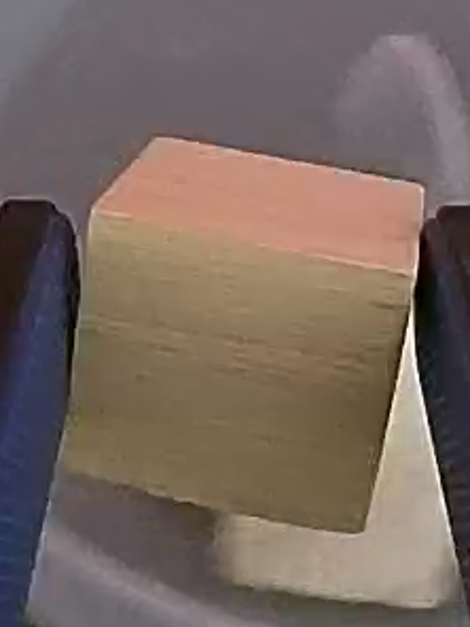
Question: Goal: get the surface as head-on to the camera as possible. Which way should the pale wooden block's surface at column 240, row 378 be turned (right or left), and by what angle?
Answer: Turn it 12 degrees right

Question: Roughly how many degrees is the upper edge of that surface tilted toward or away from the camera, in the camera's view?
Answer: 30 degrees toward

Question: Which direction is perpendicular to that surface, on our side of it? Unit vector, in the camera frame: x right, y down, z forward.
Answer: (-0.19, 0.45, -0.87)

